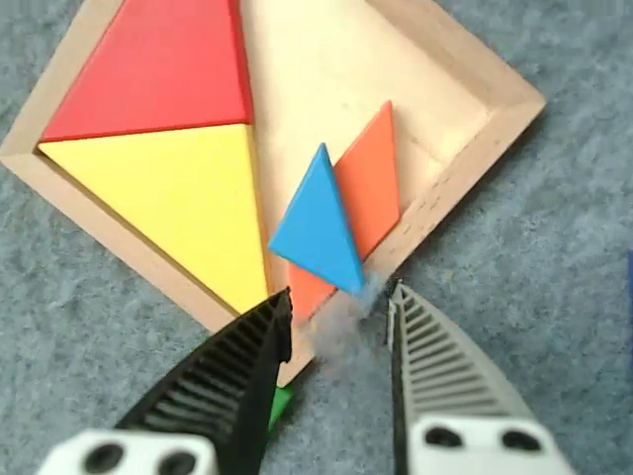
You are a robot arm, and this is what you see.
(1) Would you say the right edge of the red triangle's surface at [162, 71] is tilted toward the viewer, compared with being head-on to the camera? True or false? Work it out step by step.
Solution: Normal (right, down, forward): (-0.11, 0.19, -0.98)
Result: true
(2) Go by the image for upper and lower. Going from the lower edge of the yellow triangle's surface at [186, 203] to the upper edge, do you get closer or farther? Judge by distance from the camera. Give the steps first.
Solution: Normal (right, down, forward): (-0.12, 0.21, -0.97)
Result: closer
